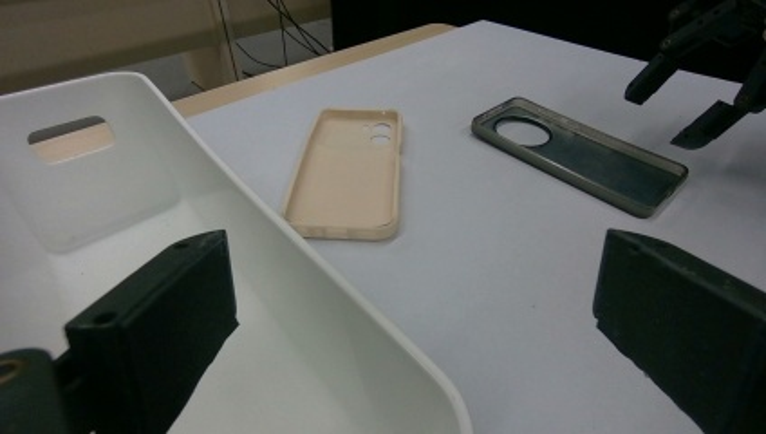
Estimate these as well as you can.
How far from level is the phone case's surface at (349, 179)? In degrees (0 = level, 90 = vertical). 0 deg.
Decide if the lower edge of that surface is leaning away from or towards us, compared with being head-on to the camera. Towards us.
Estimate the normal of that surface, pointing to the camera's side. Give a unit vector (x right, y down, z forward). x=0.02, y=-0.74, z=-0.67
